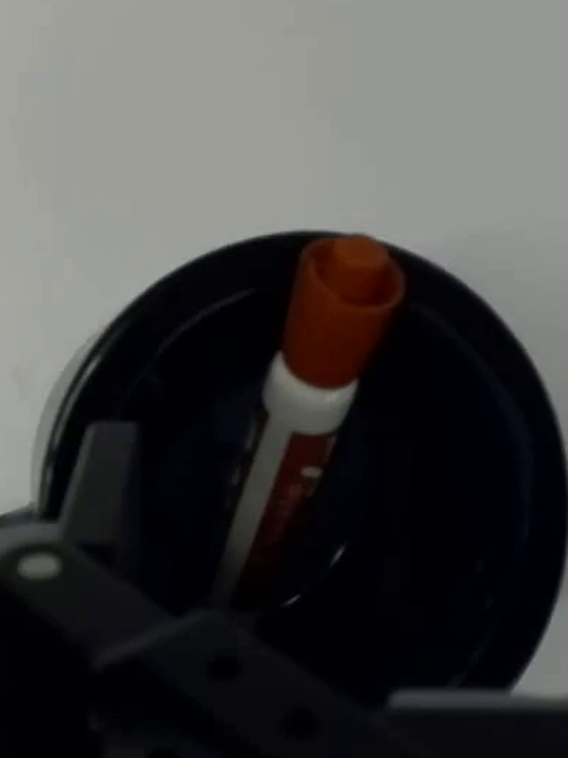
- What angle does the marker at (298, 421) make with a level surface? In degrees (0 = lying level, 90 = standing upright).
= 40 degrees
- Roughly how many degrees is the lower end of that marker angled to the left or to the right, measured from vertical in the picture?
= Left by 21 degrees
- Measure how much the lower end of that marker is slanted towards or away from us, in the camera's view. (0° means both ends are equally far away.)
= Away by 41 degrees
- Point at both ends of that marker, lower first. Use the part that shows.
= (228, 608) and (368, 237)
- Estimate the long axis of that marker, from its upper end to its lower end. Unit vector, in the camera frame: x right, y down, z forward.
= (-0.27, 0.75, 0.61)
